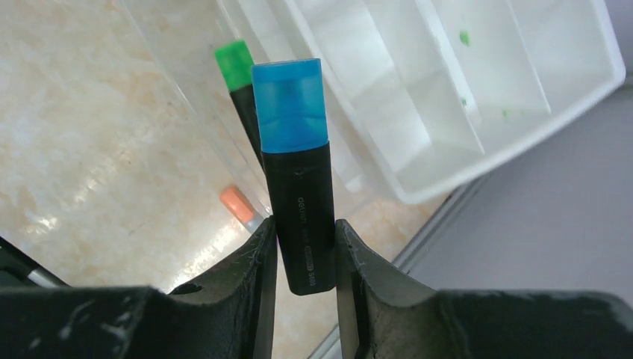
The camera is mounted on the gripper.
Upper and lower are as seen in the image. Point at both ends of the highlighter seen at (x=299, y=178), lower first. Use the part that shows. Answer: (x=311, y=294) and (x=286, y=61)
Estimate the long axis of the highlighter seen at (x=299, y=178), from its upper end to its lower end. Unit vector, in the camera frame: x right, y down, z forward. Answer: [0.08, 0.93, 0.36]
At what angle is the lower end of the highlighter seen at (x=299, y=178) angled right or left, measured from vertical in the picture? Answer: right by 6°
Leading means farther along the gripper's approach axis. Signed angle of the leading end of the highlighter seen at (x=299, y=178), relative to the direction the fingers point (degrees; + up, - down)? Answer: 62
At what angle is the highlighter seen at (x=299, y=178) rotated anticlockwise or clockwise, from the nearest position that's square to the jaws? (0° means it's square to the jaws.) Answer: anticlockwise by 6°
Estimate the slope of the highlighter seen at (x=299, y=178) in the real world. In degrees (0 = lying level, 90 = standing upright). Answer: 15°
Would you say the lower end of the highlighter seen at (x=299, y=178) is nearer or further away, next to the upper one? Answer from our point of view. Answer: further away
